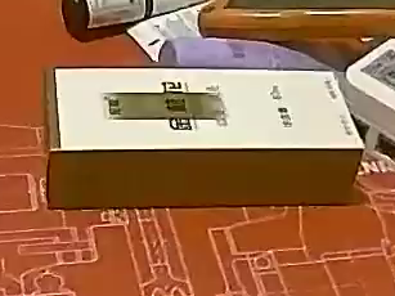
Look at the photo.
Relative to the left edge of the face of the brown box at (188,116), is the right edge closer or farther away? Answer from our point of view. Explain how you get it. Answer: Normal (right, down, forward): x=0.13, y=-0.73, z=-0.67
Result: farther away
